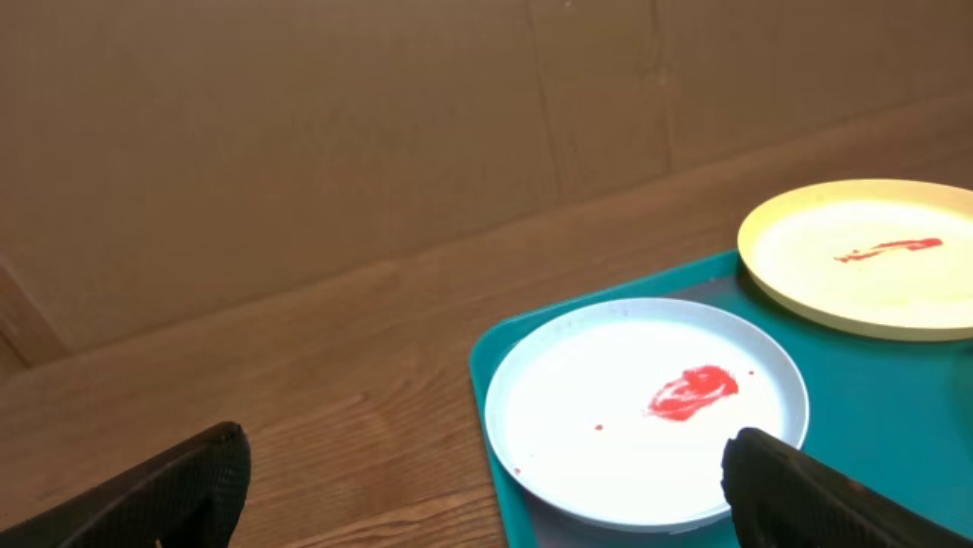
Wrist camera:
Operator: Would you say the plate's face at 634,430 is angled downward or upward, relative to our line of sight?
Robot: upward
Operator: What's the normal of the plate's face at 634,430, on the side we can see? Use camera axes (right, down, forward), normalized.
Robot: [-0.27, -0.83, -0.49]
